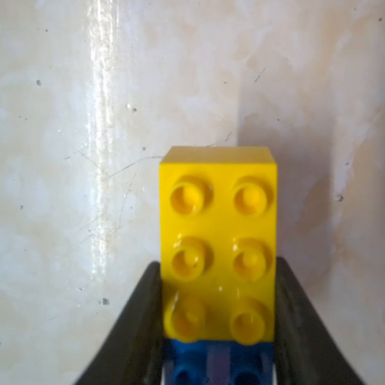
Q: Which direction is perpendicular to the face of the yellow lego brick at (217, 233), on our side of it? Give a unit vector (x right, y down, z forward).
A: x=-0.12, y=0.26, z=-0.96
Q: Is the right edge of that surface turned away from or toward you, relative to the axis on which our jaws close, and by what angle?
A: Toward me by 1°.
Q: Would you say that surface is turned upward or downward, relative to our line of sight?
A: Downward.
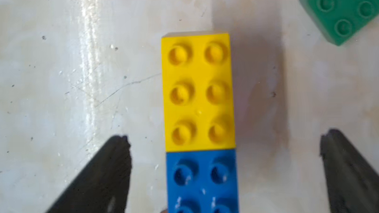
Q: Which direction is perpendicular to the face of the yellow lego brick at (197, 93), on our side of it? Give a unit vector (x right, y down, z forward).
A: x=-0.09, y=0.25, z=-0.97
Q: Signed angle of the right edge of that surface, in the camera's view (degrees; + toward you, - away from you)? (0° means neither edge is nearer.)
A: 4
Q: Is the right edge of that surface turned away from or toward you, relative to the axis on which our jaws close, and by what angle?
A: Away from me by 2°.
